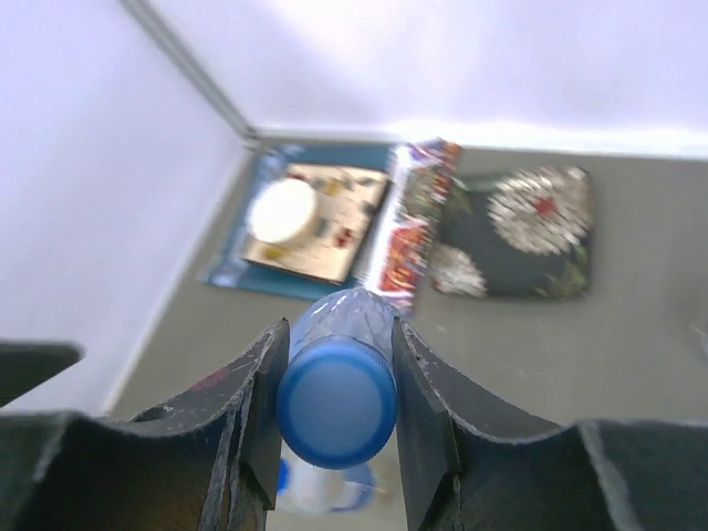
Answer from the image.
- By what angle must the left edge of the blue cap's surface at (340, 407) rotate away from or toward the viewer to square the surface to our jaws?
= Turn it 2° toward the viewer.
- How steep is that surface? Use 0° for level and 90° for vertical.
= 34°.
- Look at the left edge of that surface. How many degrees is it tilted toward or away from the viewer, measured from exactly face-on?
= 4° away.
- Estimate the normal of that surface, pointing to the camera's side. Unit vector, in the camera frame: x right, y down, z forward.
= (-0.03, -0.04, -1.00)
